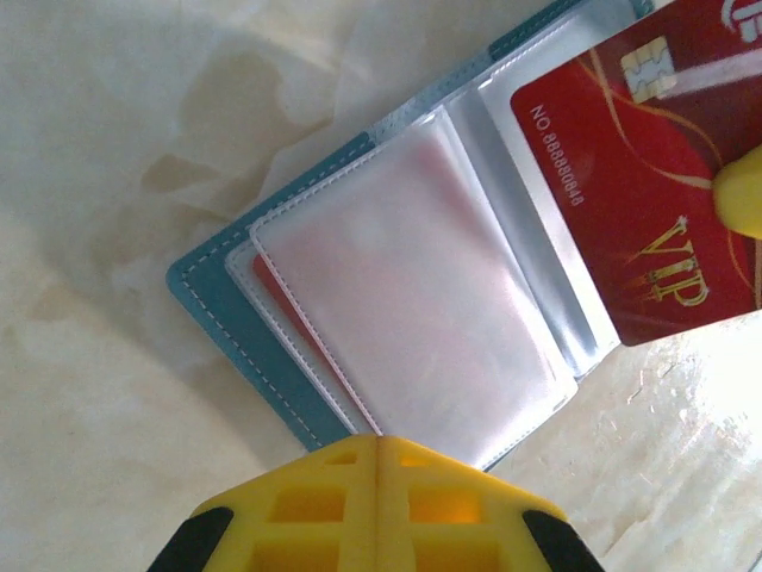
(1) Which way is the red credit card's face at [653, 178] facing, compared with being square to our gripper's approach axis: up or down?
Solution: Down.
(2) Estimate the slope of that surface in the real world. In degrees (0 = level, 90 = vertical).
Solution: 43 degrees.
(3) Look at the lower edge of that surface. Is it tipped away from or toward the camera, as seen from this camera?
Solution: Away from the camera.
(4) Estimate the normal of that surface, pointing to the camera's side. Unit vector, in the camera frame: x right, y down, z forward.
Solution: (-0.18, 0.58, -0.79)
